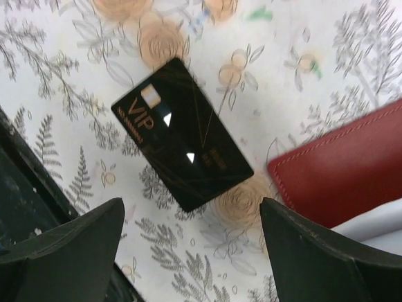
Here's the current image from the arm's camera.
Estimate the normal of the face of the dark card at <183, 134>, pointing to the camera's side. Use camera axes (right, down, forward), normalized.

[-0.12, 0.22, -0.97]

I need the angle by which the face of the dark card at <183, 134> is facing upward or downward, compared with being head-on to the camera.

Down by 9 degrees.

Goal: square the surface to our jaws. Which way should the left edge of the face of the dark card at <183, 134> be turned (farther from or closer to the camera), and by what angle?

Turn it closer to the camera by 8 degrees.

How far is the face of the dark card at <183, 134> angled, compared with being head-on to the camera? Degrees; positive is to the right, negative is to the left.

-11

